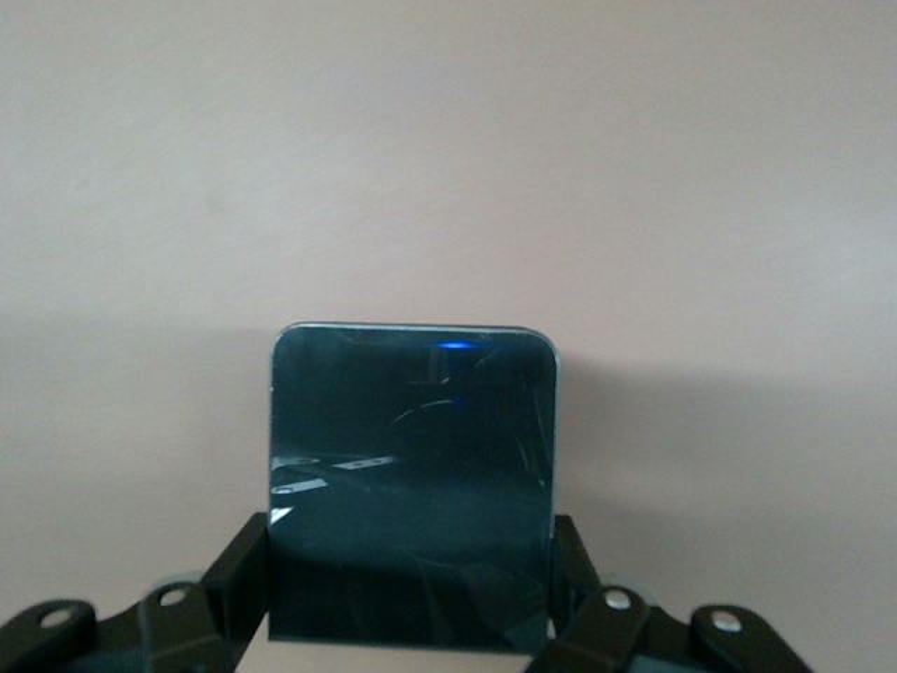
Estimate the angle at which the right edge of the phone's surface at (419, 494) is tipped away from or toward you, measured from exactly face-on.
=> Toward me by 4°
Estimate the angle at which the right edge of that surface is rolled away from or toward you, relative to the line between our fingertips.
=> Toward me by 1°
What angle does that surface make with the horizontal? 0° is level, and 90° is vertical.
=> 4°
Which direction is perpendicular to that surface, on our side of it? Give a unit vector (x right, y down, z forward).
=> (-0.01, -0.02, -1.00)
